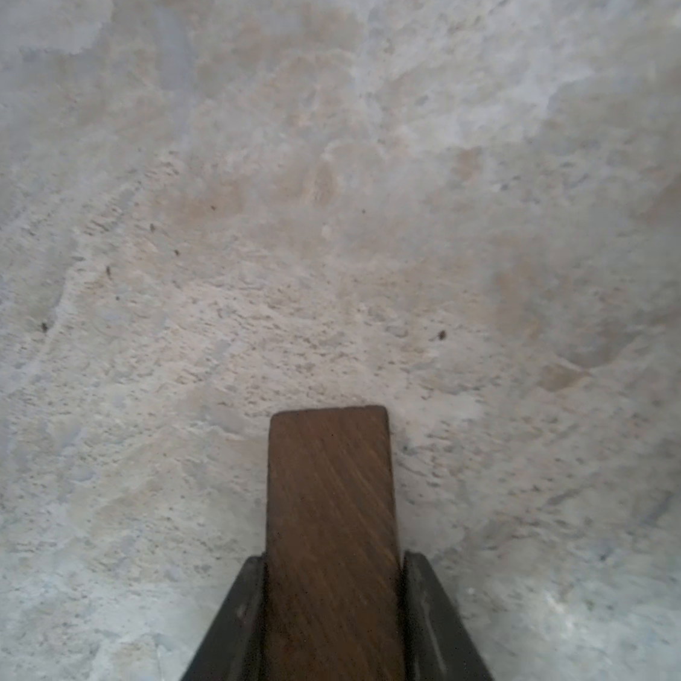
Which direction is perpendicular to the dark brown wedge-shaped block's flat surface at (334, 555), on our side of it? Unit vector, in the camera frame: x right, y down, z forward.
(-0.01, -0.41, -0.91)
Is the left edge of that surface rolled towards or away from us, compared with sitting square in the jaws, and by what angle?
away by 2°
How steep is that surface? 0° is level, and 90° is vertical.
27°
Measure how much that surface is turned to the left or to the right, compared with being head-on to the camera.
left by 1°
